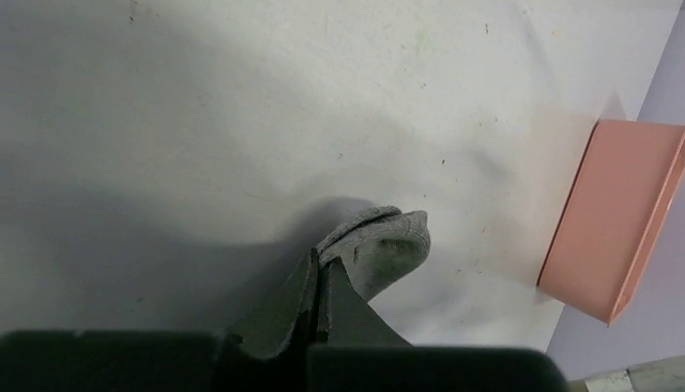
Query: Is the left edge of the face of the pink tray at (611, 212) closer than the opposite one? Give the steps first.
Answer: Normal (right, down, forward): (-0.68, -0.14, -0.71)
Result: No
